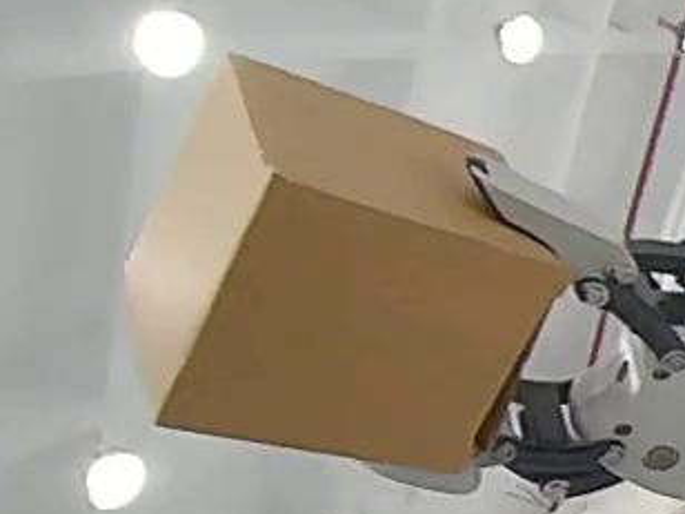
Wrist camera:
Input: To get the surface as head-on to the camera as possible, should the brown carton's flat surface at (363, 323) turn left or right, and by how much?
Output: Turn it 13 degrees left.
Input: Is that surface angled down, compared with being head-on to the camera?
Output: Yes.
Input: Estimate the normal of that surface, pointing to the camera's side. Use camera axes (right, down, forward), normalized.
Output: [0.17, 0.49, -0.86]
